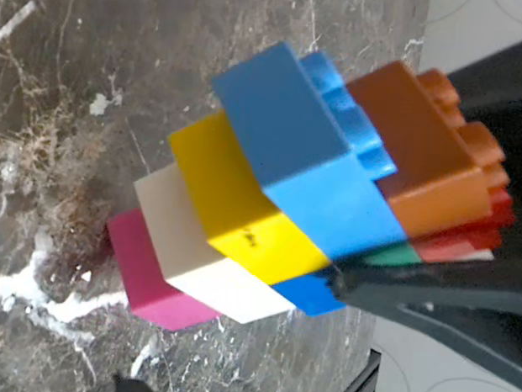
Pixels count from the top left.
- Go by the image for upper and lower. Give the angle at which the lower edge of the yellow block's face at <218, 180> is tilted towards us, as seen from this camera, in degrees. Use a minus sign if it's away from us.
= 12
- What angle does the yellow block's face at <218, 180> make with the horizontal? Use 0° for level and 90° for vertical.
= 83 degrees
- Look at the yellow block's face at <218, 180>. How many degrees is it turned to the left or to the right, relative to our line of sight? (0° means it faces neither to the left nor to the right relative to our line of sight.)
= left by 11 degrees
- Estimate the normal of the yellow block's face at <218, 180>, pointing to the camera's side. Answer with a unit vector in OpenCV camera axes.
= [-0.13, -0.18, -0.98]
